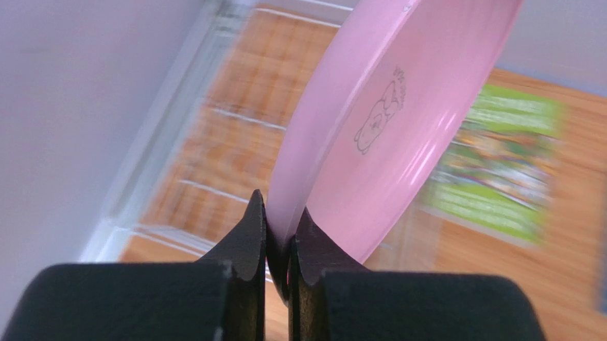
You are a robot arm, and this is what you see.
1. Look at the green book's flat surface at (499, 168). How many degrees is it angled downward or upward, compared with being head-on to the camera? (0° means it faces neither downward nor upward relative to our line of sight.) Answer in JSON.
{"direction": "up", "degrees": 21}
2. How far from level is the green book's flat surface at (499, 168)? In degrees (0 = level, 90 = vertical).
2 degrees
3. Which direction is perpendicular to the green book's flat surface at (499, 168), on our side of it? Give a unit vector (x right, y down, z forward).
x=-0.04, y=-0.32, z=-0.95
